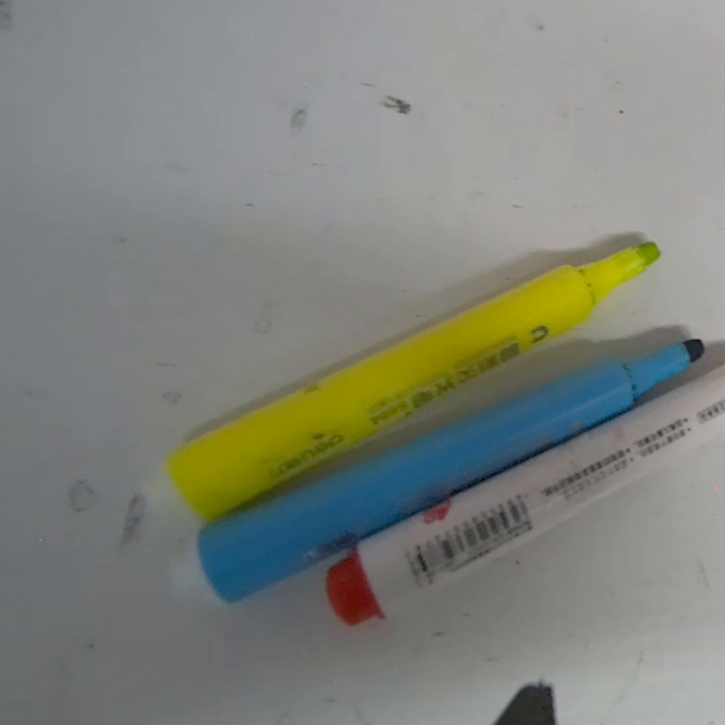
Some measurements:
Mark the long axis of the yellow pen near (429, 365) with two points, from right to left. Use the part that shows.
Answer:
(658, 249) and (120, 522)
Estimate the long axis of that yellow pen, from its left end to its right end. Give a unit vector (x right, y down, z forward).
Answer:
[0.89, -0.45, 0.02]
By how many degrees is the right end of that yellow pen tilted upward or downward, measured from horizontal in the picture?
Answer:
up by 27 degrees
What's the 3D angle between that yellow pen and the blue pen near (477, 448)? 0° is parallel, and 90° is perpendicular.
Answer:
7 degrees
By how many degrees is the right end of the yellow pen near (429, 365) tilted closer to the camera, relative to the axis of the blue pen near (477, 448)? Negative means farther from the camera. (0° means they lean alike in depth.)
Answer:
-2
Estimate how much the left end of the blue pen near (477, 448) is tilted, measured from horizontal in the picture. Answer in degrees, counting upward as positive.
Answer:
-24
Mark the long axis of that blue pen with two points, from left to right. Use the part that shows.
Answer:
(175, 582) and (704, 347)
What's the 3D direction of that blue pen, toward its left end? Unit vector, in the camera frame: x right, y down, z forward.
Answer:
[-0.94, 0.35, 0.01]
